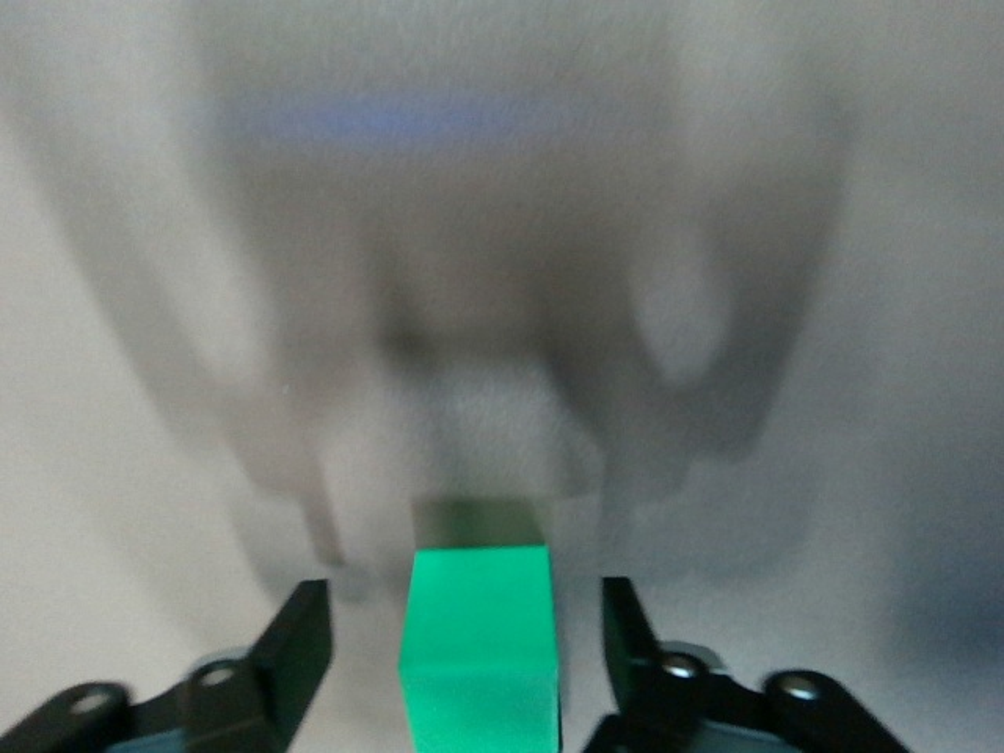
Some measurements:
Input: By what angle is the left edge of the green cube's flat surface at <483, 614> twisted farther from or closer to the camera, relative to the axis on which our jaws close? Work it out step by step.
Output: Normal (right, down, forward): [-0.01, -0.93, -0.36]
Line between the fingertips: [1.00, -0.01, 0.00]
Result: 0°.
